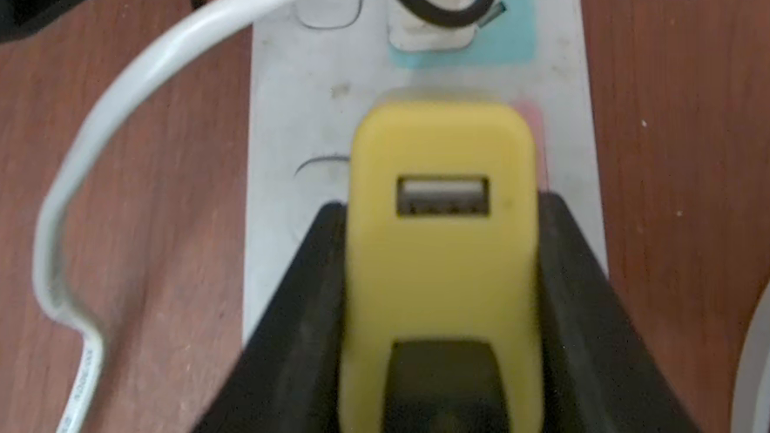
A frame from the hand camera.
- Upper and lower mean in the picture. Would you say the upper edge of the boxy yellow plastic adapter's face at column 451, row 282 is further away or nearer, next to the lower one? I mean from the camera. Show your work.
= Normal (right, down, forward): [-0.08, 0.25, -0.96]
Result: Nearer
